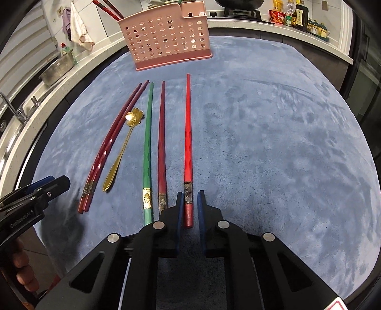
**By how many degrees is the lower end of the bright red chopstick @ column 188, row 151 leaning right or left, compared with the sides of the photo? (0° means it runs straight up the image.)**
0°.

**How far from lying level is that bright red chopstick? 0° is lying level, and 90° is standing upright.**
1°.

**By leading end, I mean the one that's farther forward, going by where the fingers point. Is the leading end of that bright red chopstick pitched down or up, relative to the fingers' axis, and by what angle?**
44° up.

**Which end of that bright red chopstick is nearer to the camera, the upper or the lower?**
Lower.

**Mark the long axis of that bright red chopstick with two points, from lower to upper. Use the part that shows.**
column 189, row 228 and column 188, row 73

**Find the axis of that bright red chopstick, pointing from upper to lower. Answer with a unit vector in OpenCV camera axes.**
(0.01, 0.84, -0.55)

